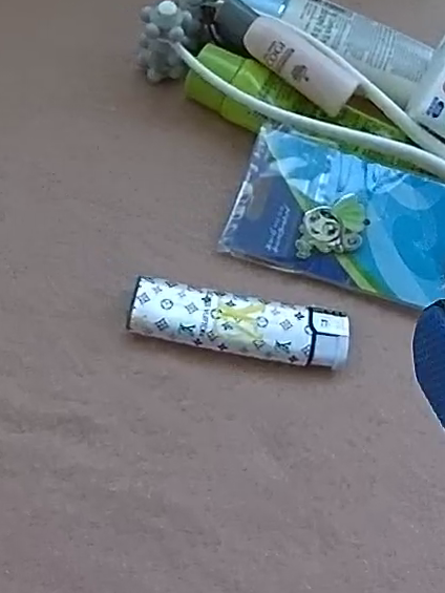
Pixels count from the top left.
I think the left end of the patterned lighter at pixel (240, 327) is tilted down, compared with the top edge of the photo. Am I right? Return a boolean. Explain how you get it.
Ends: left (129, 304); right (351, 345)
Result: False
